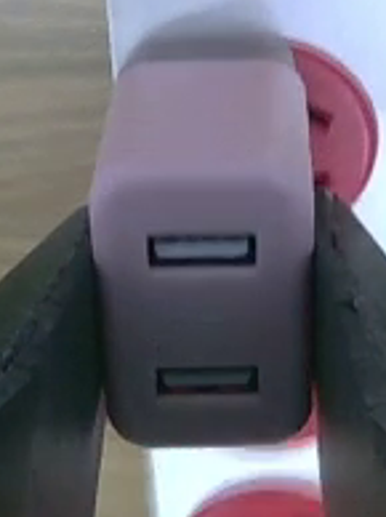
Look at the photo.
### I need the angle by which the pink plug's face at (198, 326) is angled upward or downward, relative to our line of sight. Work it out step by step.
Normal (right, down, forward): x=-0.02, y=0.49, z=-0.87
Result: 33° downward

